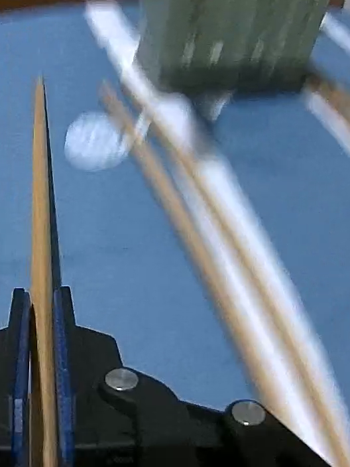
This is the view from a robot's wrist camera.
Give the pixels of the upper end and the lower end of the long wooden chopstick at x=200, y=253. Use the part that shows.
x=100, y=85 and x=282, y=428
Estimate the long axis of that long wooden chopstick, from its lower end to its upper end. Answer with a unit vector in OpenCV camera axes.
x=-0.42, y=-0.78, z=0.47
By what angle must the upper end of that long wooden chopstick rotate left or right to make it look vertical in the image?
turn it right by 28°
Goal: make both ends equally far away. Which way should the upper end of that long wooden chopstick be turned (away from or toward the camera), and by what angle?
turn it toward the camera by 30°
